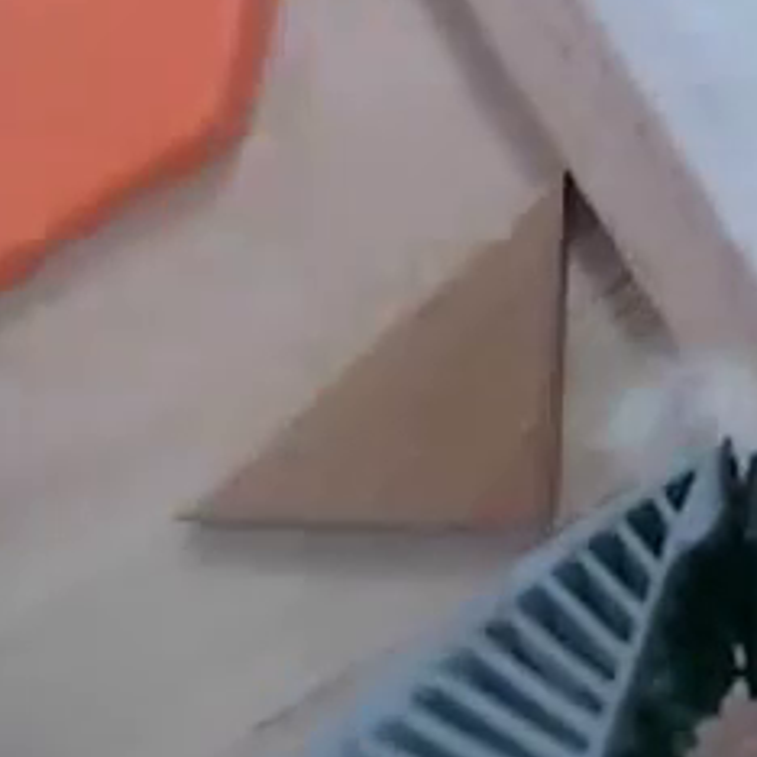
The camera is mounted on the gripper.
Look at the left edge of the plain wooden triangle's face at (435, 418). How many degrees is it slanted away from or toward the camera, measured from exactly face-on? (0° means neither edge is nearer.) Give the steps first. Normal (right, down, forward): x=-0.25, y=0.15, z=-0.96
Result: Away from the camera by 12°.
